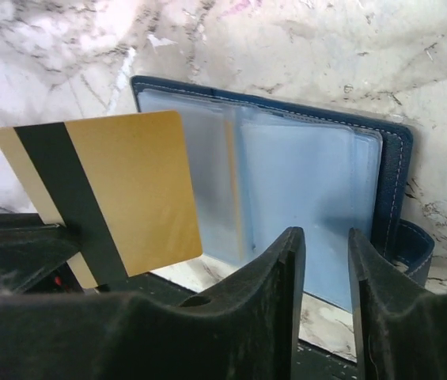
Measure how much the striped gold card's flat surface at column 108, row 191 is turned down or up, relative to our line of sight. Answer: down by 25 degrees
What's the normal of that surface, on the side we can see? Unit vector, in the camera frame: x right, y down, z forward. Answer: (0.18, 0.42, -0.89)
